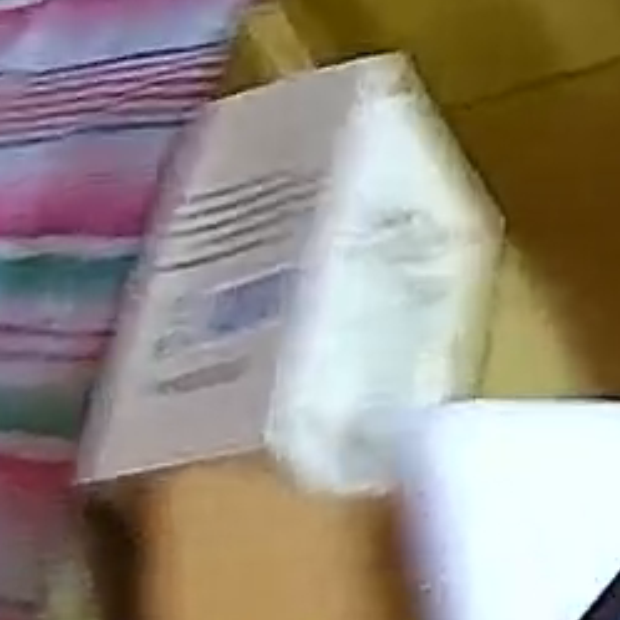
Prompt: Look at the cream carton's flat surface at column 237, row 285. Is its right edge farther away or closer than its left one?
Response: Closer.

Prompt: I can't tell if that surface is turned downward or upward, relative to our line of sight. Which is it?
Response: Up.

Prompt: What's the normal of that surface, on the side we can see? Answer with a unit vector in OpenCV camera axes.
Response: (-0.54, -0.61, -0.58)

